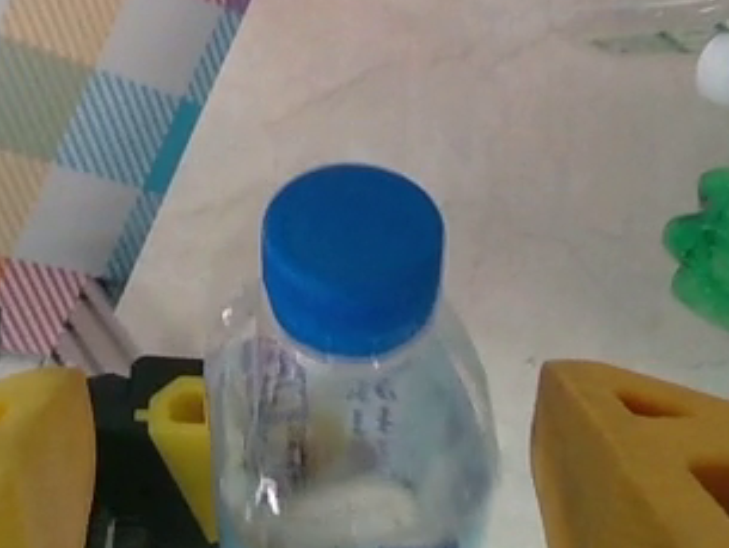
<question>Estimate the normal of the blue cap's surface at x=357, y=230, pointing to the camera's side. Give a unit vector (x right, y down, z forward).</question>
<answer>[0.05, -0.58, -0.82]</answer>
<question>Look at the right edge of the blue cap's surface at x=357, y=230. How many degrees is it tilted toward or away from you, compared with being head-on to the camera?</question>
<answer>away by 3°</answer>
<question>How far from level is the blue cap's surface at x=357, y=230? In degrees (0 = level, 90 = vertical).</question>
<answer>51°</answer>
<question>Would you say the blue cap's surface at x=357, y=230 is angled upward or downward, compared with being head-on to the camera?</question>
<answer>up</answer>
